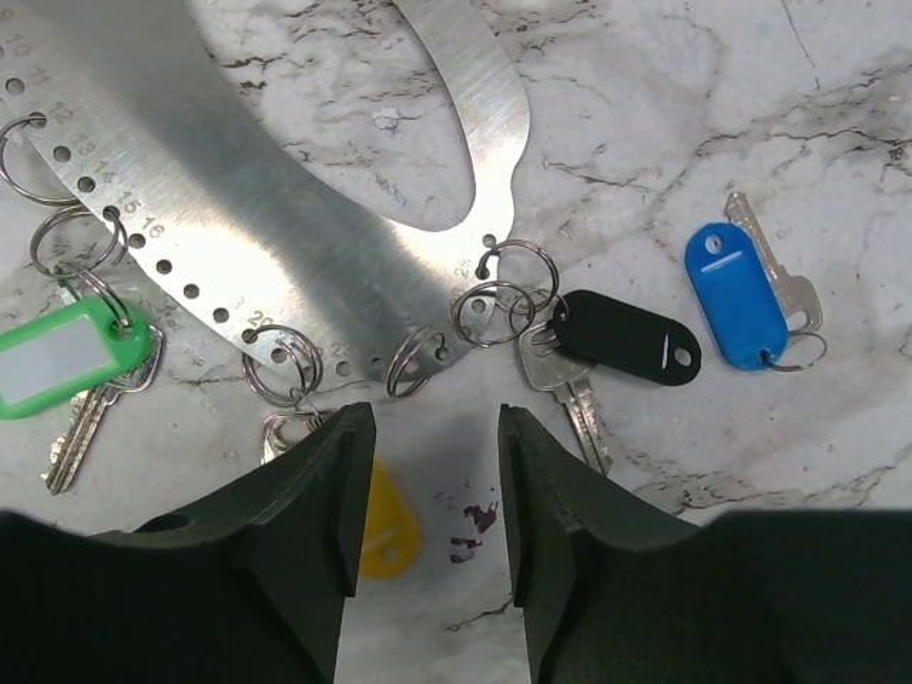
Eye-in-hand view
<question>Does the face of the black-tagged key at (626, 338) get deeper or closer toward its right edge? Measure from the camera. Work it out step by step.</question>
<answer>Normal (right, down, forward): x=0.14, y=-0.11, z=-0.98
Result: Deeper.</answer>
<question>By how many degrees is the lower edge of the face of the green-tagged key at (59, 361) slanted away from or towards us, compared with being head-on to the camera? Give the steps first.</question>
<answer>Normal (right, down, forward): x=0.15, y=0.04, z=-0.99
Result: 5° away.</answer>
